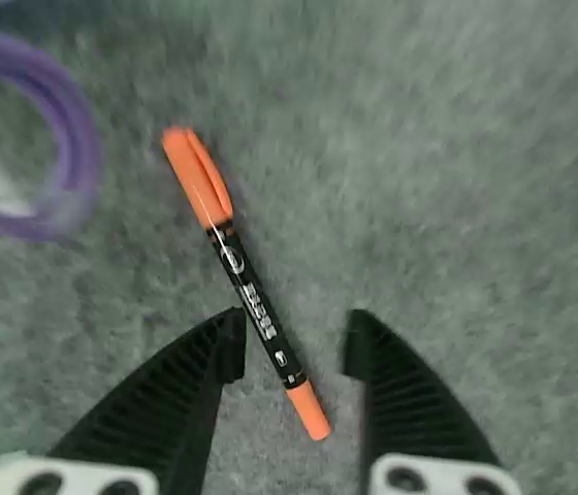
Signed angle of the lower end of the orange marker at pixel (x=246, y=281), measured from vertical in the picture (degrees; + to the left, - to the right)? -25
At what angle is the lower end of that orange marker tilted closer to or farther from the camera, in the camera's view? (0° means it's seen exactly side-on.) farther by 6 deg
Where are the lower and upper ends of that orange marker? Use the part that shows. (x=321, y=439) and (x=173, y=127)
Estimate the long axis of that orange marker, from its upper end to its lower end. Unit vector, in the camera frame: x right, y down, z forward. [0.42, 0.90, 0.07]
